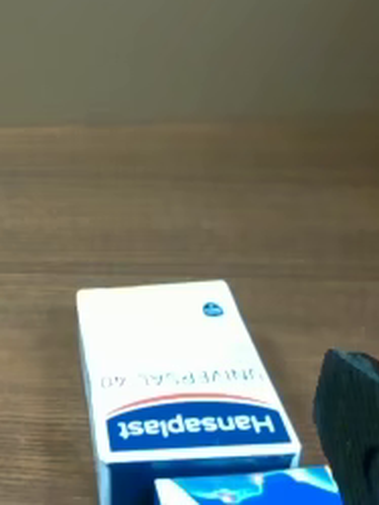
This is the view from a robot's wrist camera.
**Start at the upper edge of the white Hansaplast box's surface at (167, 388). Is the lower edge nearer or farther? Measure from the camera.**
nearer

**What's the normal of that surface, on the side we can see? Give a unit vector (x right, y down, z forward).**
[0.06, -0.81, -0.58]

